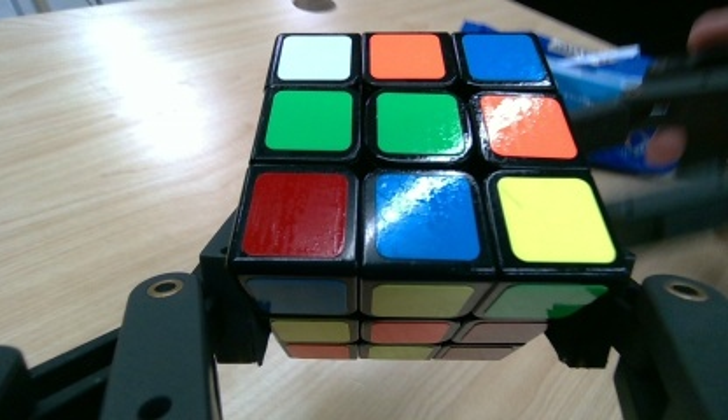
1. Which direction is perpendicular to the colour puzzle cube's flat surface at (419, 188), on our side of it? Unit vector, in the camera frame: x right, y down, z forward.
x=-0.01, y=-0.47, z=-0.88
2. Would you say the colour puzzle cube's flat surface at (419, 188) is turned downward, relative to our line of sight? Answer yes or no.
No
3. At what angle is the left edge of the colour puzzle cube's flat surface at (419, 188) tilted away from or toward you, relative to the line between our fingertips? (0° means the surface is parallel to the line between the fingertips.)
Away from me by 1 degree
